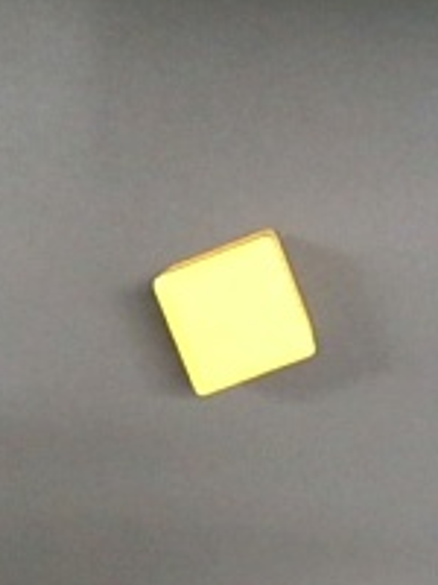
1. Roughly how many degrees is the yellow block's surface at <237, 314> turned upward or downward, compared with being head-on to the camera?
6 degrees downward
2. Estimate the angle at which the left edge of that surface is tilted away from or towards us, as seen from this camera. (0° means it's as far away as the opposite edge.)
2 degrees away from us
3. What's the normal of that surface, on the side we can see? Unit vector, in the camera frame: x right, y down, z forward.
[-0.06, 0.09, -0.99]
